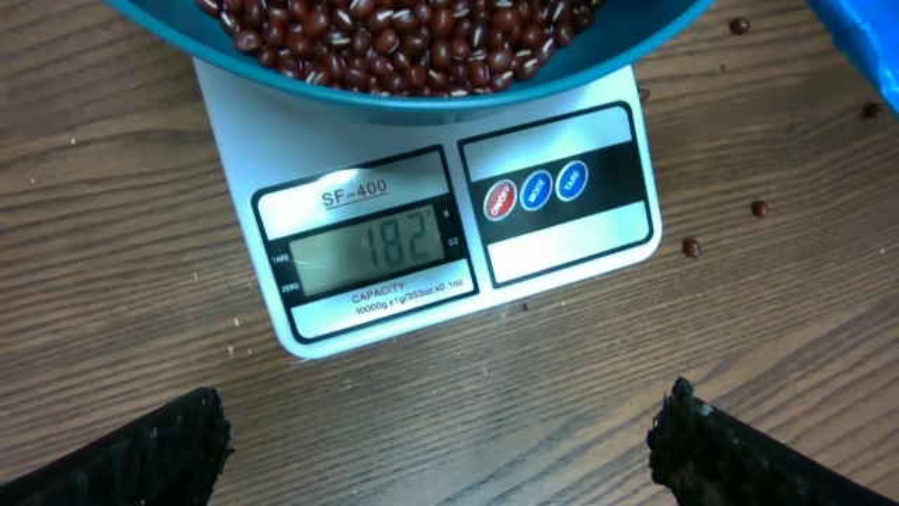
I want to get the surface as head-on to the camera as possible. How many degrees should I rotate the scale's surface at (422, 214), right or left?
turn it 5° left
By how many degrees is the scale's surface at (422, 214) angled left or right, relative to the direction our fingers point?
10° right
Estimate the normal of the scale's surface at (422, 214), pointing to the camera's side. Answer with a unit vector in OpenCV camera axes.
x=0.15, y=0.10, z=-0.98
